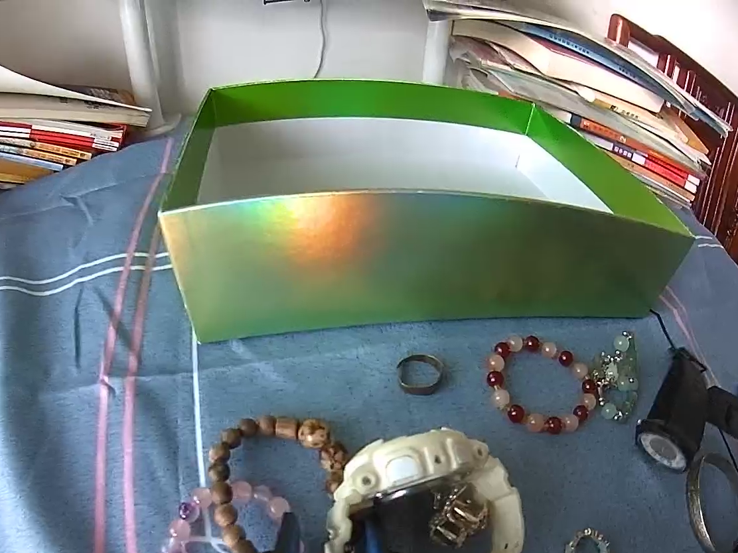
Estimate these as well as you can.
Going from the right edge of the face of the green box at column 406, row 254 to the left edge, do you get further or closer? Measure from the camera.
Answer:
Closer.
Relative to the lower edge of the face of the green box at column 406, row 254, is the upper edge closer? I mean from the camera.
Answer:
Yes.
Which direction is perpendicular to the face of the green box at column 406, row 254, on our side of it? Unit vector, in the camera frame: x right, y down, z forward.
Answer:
(0.21, 0.65, -0.73)
